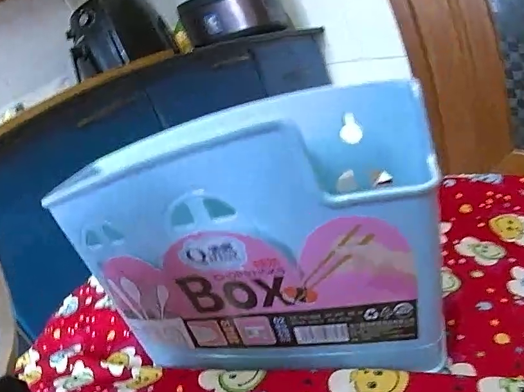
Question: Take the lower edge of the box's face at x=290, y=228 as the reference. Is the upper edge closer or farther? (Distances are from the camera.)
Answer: closer

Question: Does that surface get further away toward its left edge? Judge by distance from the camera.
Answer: yes

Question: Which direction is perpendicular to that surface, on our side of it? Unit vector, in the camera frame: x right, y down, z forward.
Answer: x=-0.22, y=0.40, z=-0.89

